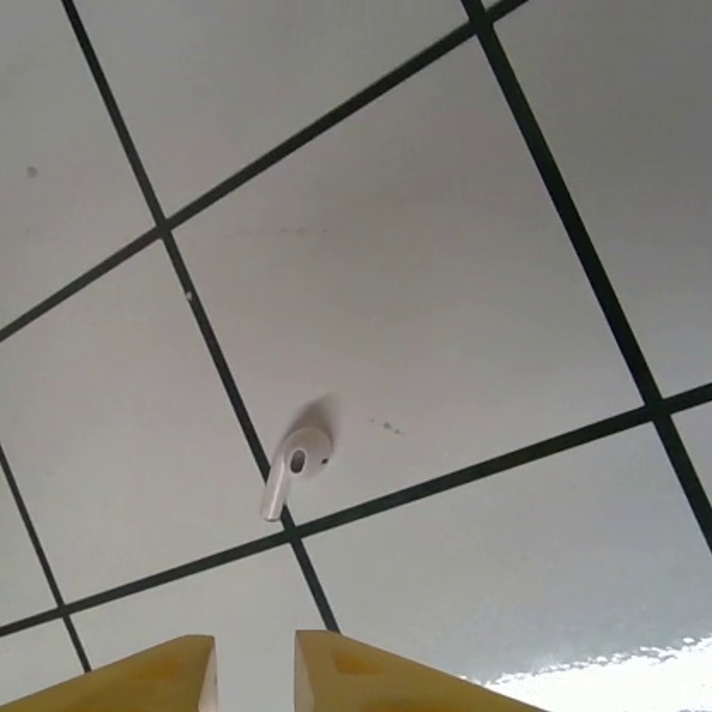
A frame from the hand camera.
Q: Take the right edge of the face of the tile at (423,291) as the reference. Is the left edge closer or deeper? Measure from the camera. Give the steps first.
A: Normal (right, down, forward): [-0.29, 0.06, -0.95]
Result: Deeper
